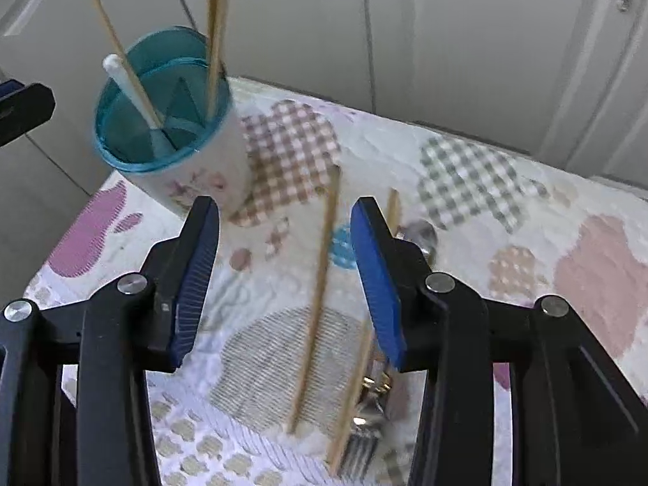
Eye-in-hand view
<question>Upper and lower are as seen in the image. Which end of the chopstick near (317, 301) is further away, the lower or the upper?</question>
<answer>upper</answer>
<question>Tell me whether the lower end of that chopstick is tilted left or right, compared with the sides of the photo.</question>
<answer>left</answer>
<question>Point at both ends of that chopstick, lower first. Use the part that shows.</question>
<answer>(292, 433) and (336, 165)</answer>
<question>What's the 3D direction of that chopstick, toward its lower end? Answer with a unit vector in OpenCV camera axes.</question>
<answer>(-0.13, 0.93, -0.35)</answer>
